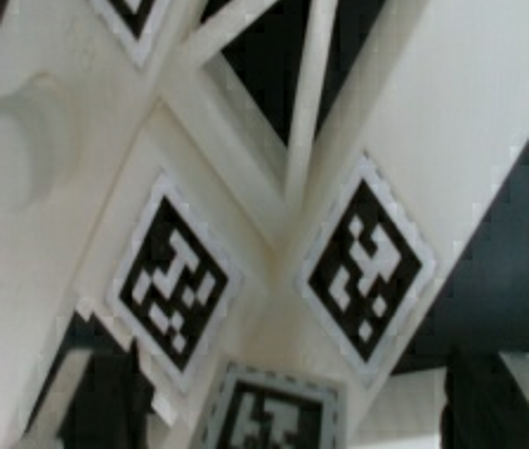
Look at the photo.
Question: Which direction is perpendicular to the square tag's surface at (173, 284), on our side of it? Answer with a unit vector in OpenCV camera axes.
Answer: [0.00, 0.34, -0.94]

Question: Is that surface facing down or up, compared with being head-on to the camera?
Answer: Down

